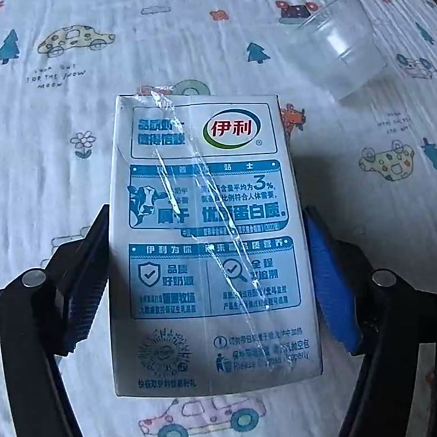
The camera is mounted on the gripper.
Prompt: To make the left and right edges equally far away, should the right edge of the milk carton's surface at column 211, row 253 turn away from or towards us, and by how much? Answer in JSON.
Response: {"turn": "towards", "degrees": 6}

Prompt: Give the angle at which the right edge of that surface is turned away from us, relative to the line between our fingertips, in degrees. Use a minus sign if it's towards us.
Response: 5

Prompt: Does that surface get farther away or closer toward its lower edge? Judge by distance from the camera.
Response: closer

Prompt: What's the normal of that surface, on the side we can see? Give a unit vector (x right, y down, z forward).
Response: [0.13, -0.28, -0.95]

